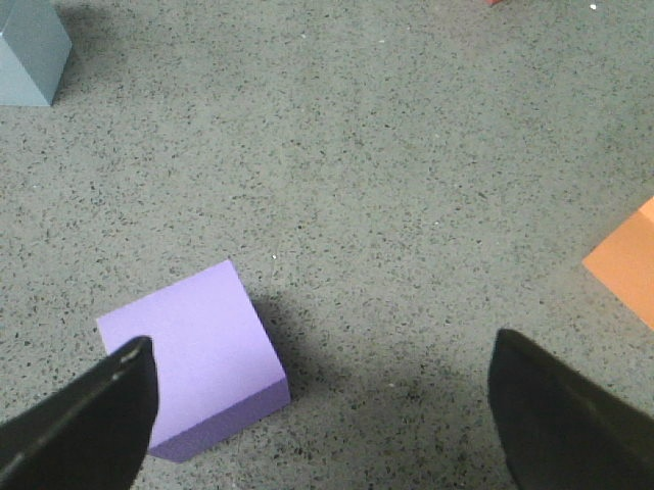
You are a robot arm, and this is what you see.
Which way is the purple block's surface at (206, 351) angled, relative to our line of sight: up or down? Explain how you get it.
Normal (right, down, forward): x=0.04, y=-0.43, z=-0.90
Result: Up
